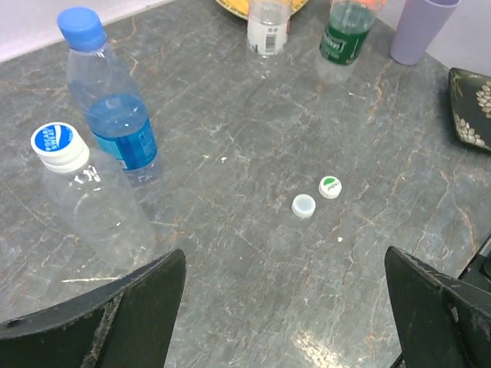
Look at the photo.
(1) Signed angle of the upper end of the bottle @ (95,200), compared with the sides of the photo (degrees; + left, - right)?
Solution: 33
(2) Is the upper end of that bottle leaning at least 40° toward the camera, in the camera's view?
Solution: Yes
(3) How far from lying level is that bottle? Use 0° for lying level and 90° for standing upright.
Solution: 85°
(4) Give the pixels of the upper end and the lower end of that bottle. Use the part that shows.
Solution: (46,124) and (138,267)
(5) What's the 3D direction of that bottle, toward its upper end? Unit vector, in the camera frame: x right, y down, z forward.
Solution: [0.00, -0.61, -0.80]
